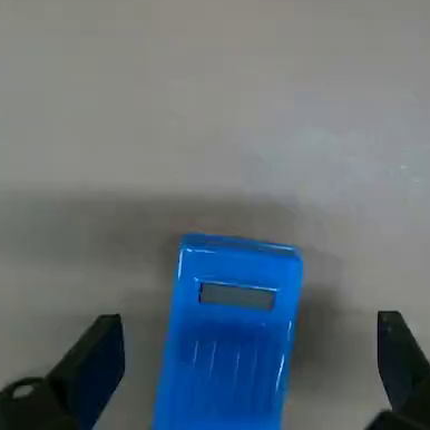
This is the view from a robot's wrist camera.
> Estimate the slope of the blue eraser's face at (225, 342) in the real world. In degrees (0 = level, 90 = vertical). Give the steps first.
Normal (right, down, forward): [-0.09, 0.05, -0.99]
Up: [-0.11, 0.06, -0.99]
Result: 2°
